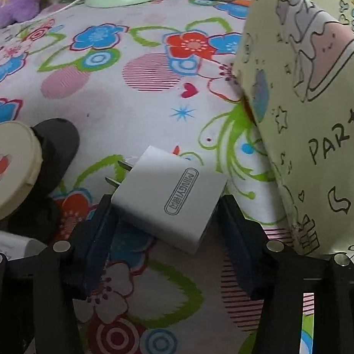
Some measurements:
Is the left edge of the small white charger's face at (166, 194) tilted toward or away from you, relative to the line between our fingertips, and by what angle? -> away by 2°
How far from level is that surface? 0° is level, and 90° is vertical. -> 1°
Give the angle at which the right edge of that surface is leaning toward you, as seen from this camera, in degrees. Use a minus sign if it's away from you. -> 2
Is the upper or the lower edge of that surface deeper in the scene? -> upper
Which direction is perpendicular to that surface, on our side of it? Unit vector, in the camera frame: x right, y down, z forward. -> (0.00, -0.50, -0.87)
